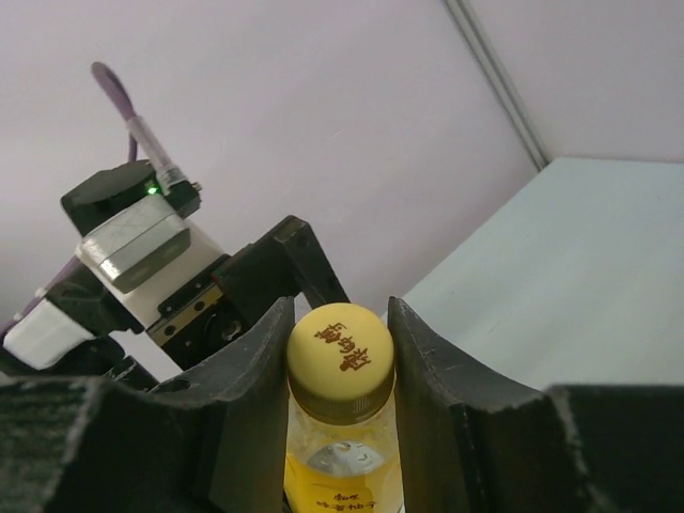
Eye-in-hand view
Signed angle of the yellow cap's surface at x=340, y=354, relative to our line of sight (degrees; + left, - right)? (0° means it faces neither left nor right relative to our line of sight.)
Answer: 3
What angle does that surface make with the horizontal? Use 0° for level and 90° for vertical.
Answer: 43 degrees
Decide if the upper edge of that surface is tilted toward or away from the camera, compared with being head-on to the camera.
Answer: Away from the camera
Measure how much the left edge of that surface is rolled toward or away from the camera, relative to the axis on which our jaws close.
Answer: Away from the camera by 1 degree
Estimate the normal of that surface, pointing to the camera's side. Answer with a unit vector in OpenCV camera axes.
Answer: (-0.05, -0.58, -0.82)
